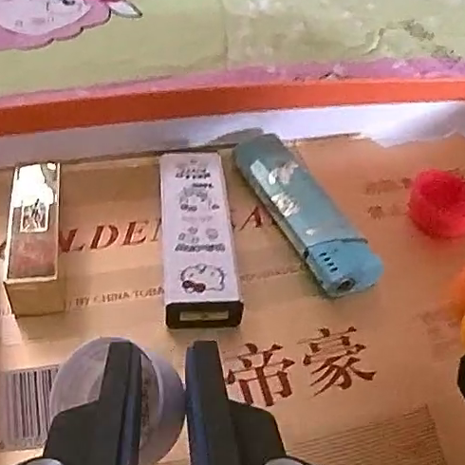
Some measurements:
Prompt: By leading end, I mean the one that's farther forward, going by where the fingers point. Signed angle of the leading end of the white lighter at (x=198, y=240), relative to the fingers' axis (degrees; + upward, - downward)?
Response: 28

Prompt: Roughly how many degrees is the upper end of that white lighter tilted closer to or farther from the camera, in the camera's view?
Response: 45° farther from the camera

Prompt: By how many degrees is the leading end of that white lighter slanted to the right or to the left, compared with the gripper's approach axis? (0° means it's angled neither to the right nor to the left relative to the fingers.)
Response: 1° to the left

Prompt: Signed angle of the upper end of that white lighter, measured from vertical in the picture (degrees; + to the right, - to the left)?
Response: -4

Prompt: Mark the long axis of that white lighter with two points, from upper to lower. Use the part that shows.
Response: (x=191, y=151) and (x=204, y=329)

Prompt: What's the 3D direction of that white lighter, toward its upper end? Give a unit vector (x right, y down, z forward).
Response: [-0.10, -0.71, 0.69]

